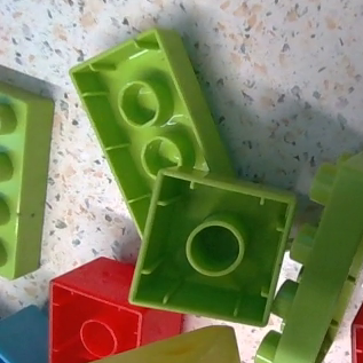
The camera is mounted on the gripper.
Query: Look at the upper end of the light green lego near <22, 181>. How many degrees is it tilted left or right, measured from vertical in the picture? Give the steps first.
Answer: Ends: upper <26, 86>; lower <19, 278>
Result: right by 2°
